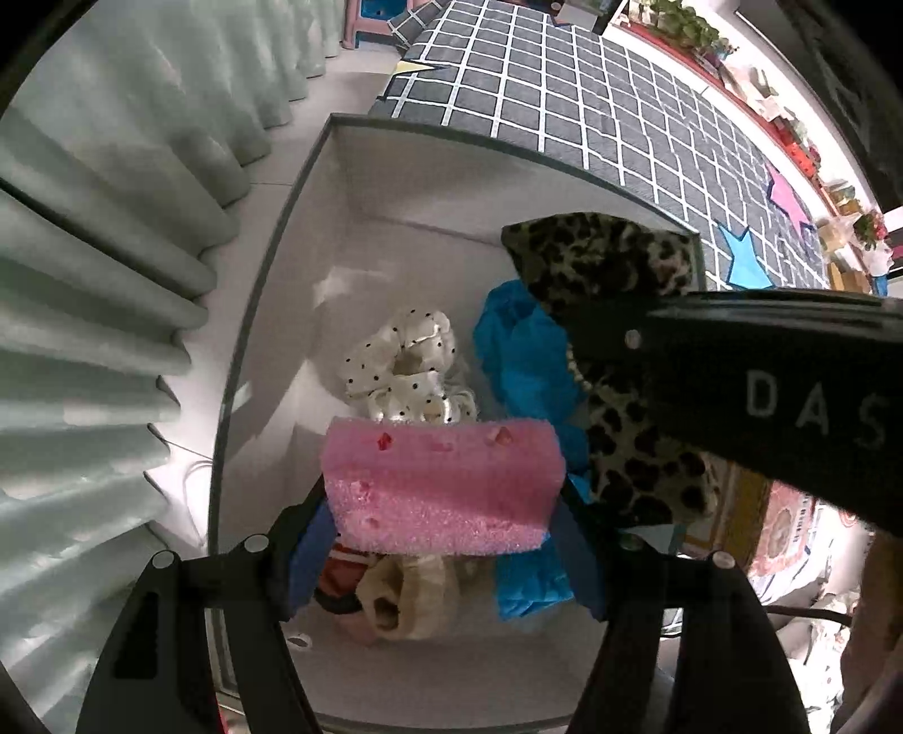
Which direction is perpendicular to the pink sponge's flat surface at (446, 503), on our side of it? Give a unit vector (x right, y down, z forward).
(0.03, 0.33, -0.94)

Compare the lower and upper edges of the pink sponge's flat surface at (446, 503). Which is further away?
the lower edge

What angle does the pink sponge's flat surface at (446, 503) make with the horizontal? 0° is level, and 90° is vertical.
27°

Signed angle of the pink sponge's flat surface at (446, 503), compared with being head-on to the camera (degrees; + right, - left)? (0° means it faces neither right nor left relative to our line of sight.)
1

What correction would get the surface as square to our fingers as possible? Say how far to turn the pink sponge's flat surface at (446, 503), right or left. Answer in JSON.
{"turn": "none", "degrees": 0}

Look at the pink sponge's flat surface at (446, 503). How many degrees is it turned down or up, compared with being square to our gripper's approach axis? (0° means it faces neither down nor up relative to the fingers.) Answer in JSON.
{"direction": "down", "degrees": 7}

